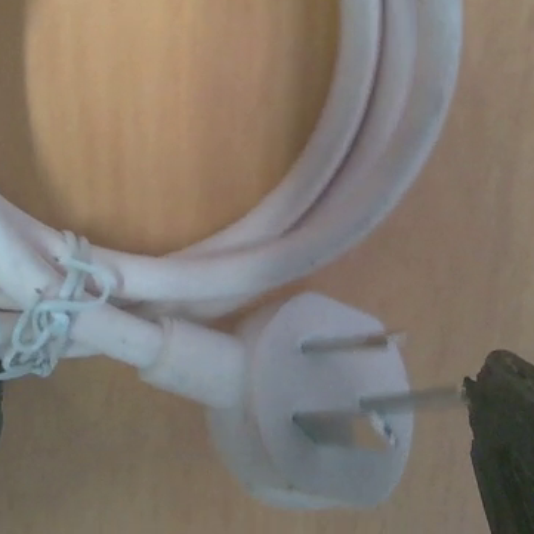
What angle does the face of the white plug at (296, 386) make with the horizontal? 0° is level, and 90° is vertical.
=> 41 degrees
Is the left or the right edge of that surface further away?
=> right
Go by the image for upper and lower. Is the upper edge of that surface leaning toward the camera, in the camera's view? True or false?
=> false
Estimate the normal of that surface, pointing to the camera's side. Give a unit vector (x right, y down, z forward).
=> [0.59, -0.30, -0.75]
